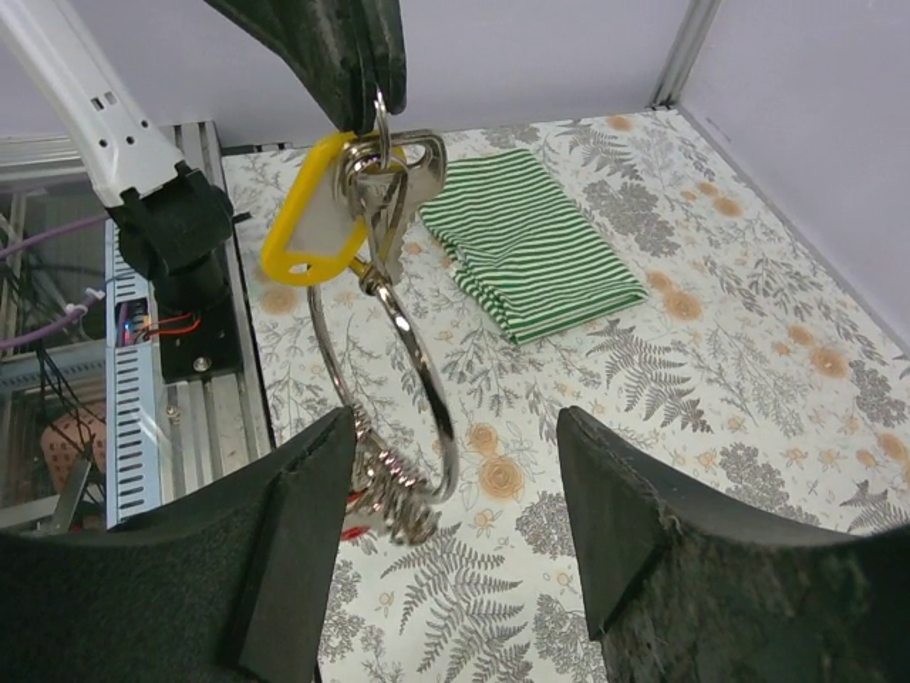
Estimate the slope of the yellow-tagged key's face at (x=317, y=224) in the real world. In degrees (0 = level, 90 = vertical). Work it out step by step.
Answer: Normal (right, down, forward): x=0.31, y=0.76, z=-0.58
Up: x=0.11, y=-0.59, z=-0.80
Result: 87°
